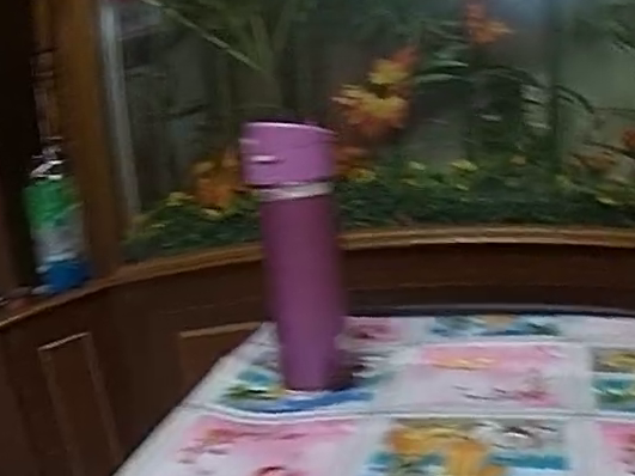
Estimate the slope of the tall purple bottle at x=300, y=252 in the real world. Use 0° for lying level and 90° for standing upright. 86°.
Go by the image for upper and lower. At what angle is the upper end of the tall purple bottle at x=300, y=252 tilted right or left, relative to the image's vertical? 7° left.
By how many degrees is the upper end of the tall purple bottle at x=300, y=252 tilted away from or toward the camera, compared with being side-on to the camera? 10° toward.
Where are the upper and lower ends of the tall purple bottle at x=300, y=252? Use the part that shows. x=284, y=117 and x=319, y=390
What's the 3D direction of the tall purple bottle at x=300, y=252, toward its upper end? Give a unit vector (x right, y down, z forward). x=-0.13, y=-0.98, z=-0.16
